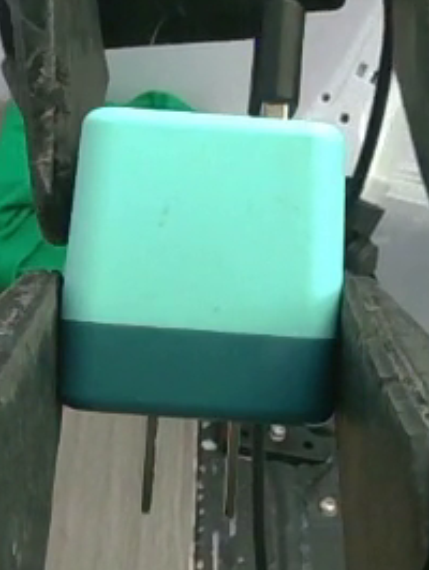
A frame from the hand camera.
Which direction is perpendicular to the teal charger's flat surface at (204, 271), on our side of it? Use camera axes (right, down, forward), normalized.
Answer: x=0.00, y=0.00, z=-1.00
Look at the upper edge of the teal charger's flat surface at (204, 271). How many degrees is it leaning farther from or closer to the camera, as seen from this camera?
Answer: 1° farther from the camera
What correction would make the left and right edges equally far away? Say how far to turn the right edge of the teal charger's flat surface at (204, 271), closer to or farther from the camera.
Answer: turn it 1° farther from the camera
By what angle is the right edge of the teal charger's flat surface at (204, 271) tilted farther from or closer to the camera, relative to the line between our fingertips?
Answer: 0°
